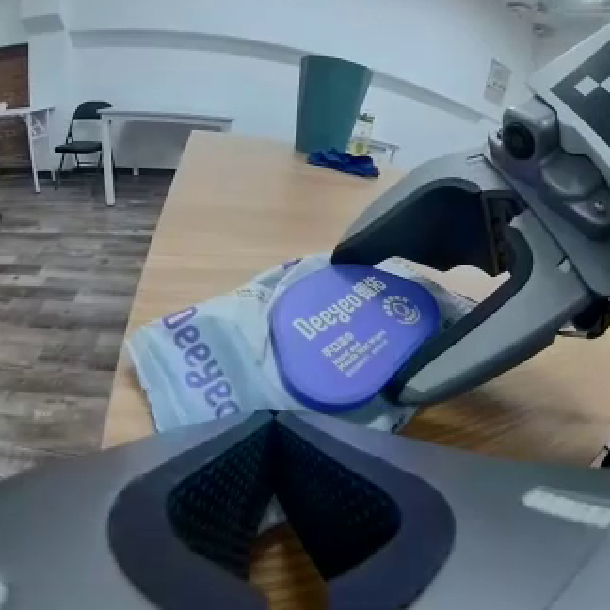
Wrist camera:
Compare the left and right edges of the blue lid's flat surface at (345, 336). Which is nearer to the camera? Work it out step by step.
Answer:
Normal (right, down, forward): x=0.24, y=-0.67, z=-0.71
Result: left
